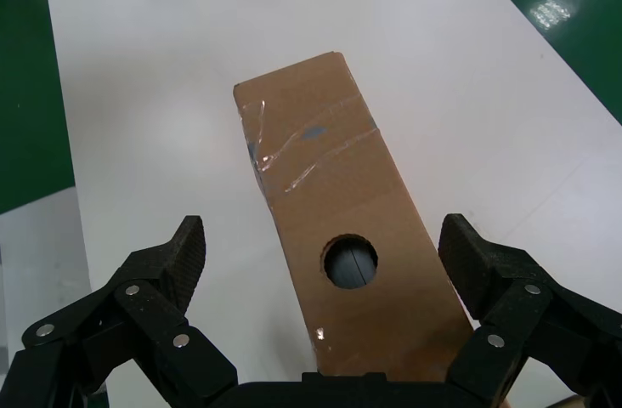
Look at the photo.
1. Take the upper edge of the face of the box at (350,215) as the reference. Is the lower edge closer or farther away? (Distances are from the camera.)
Closer.
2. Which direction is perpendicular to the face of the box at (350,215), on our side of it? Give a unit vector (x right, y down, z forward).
x=-0.06, y=-0.34, z=-0.94
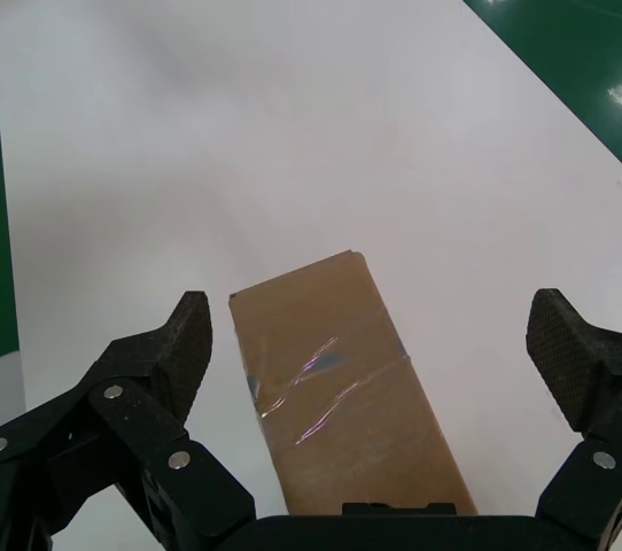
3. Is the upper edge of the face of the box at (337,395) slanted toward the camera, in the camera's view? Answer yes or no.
No.
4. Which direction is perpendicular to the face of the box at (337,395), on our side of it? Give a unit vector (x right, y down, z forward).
x=-0.14, y=-0.49, z=-0.86
